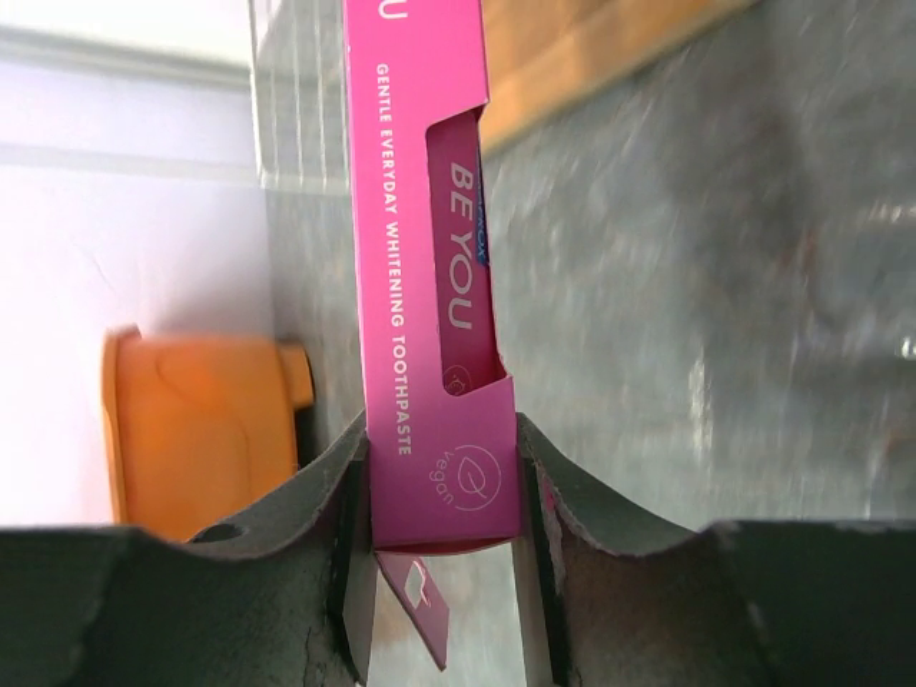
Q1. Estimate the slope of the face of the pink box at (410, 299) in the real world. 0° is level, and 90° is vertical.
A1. 63°.

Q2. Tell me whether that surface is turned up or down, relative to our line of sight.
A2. Up.

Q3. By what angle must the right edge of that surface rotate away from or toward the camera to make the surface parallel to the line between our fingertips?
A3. Turn it 2° toward the camera.

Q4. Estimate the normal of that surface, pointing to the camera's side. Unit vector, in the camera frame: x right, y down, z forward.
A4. x=0.03, y=-0.12, z=-0.99

